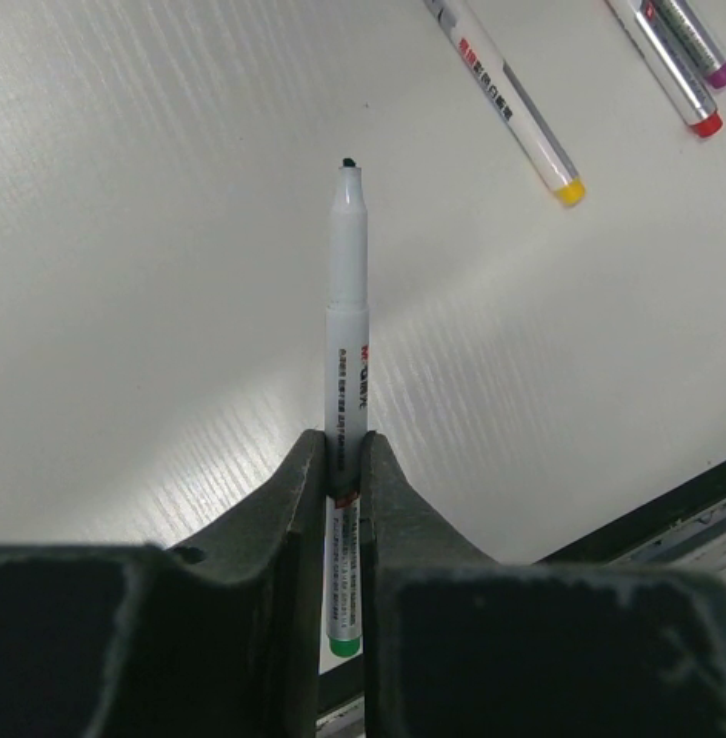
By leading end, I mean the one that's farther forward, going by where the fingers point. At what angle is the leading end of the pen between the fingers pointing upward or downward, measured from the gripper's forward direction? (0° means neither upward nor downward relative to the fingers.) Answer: 54 degrees upward.
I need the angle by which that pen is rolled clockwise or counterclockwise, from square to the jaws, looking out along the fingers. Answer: 3 degrees clockwise.
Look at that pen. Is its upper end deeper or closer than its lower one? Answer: Closer.
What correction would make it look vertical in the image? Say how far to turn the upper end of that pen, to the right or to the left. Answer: Turn it 2 degrees to the left.
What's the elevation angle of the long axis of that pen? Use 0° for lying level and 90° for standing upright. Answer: 1 degree.
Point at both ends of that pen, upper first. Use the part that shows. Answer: x=354, y=159 and x=338, y=657
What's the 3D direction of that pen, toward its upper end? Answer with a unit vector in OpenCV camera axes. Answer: [0.04, -0.97, -0.24]
